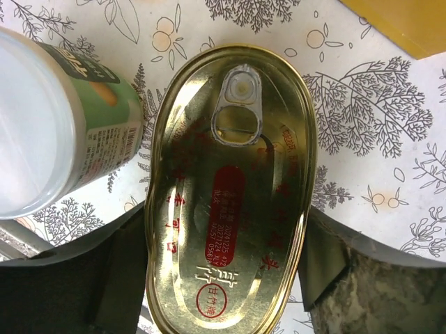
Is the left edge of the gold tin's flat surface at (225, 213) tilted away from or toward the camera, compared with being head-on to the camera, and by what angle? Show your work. Normal (right, down, forward): (-0.09, 0.11, -0.99)
Result: 5 deg away from the camera.
